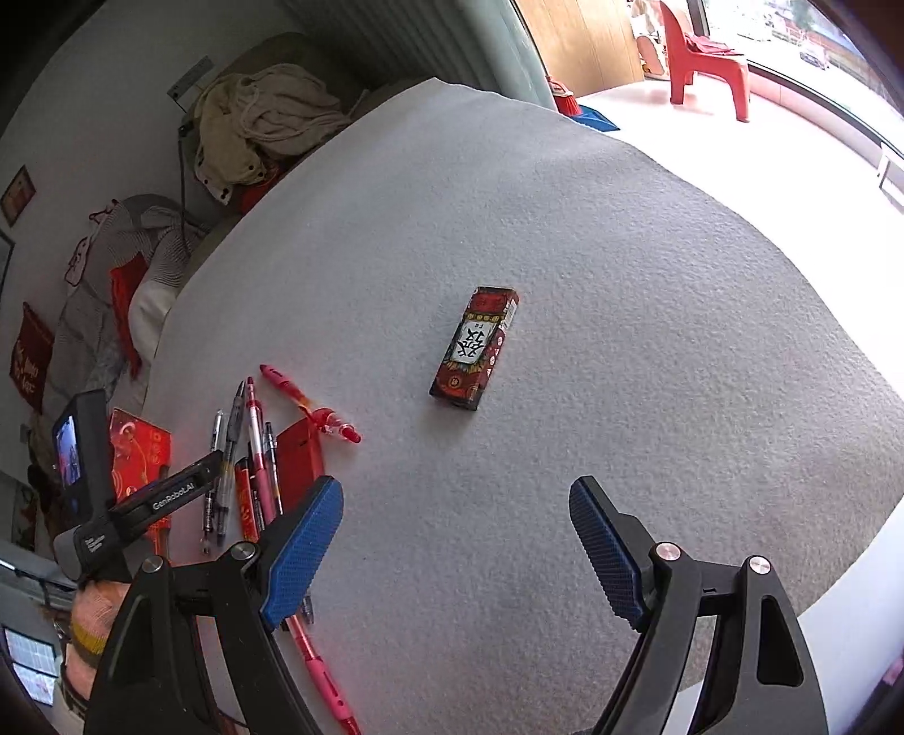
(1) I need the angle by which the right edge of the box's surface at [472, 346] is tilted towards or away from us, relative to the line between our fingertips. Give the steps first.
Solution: Normal (right, down, forward): (-0.43, -0.42, -0.80)
Line between the fingertips: (1.00, 0.00, -0.01)
Result: 25 degrees towards us
